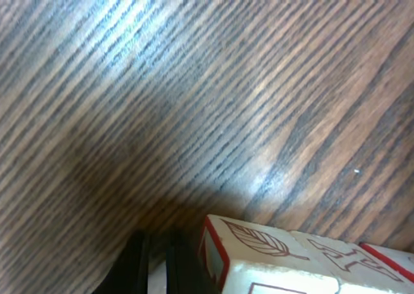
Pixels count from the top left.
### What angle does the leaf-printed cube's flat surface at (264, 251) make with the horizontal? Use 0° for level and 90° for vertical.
89 degrees

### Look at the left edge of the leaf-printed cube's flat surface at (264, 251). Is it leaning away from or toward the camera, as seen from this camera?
toward the camera

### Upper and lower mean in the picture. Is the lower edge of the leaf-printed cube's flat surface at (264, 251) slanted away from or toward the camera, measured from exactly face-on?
toward the camera

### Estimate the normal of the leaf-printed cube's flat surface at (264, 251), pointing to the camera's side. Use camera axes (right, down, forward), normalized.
x=0.23, y=-0.96, z=-0.14

